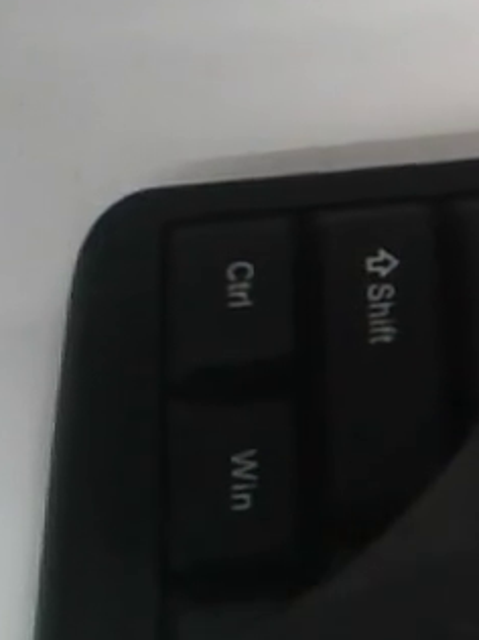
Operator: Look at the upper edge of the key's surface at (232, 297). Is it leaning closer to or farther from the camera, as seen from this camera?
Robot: Farther
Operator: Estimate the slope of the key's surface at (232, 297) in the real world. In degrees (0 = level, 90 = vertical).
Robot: 7 deg
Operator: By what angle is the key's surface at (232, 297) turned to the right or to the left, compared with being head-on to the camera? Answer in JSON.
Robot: {"direction": "left", "degrees": 25}
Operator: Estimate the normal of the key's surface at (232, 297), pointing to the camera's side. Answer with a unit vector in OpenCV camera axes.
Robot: x=-0.40, y=-0.19, z=-0.89
